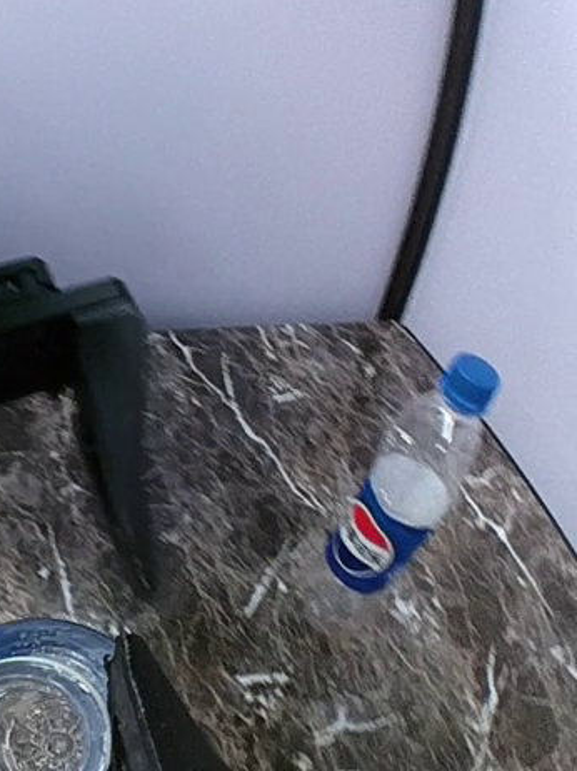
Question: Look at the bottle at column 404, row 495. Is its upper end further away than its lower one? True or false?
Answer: False

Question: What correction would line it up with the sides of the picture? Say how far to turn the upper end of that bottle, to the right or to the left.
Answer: Turn it to the left by 32°

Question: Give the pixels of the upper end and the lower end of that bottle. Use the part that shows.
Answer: column 480, row 358 and column 313, row 623

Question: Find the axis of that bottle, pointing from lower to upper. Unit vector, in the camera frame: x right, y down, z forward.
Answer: x=0.31, y=-0.80, z=-0.51

